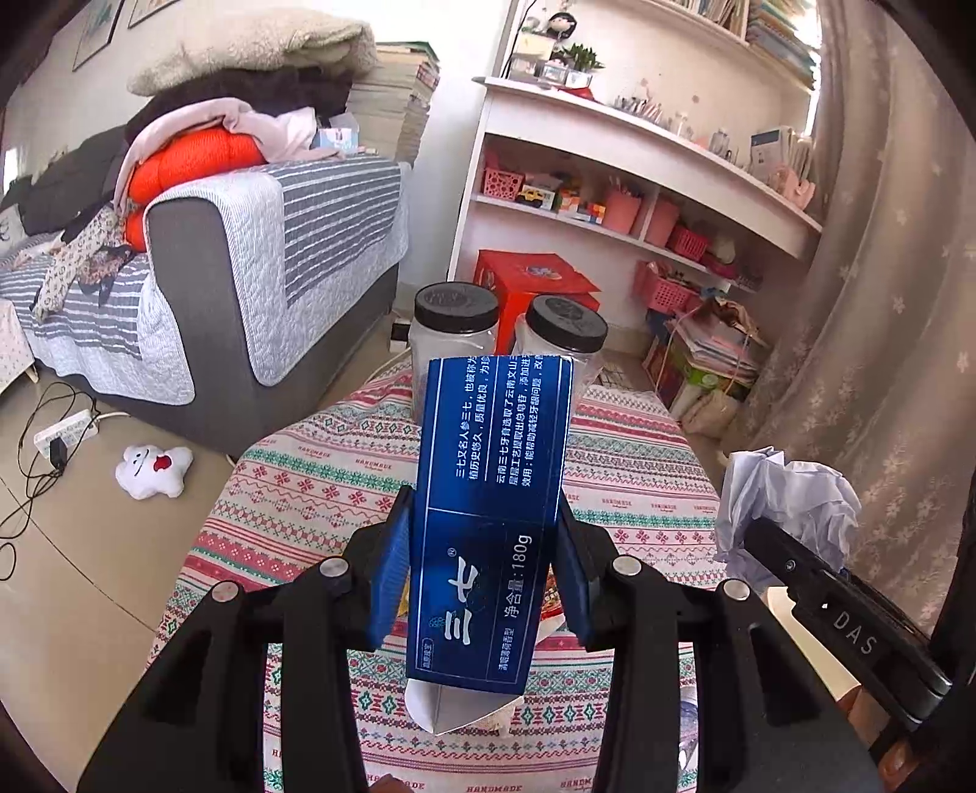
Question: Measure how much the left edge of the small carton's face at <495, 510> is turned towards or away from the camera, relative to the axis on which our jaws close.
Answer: 11° away.

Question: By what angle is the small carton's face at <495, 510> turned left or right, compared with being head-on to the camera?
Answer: 8° left.

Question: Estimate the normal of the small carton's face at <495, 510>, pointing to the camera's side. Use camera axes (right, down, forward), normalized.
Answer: (-0.16, -0.13, -0.98)

